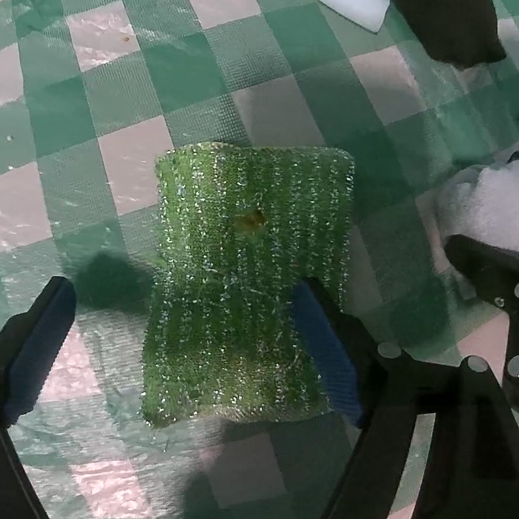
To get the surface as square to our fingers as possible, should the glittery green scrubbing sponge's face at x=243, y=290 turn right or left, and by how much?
turn it 3 degrees right
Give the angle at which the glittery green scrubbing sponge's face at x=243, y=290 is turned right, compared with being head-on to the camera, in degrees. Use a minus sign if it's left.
8
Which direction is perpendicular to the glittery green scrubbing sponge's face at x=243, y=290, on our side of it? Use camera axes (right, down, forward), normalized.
x=0.18, y=0.00, z=-0.98
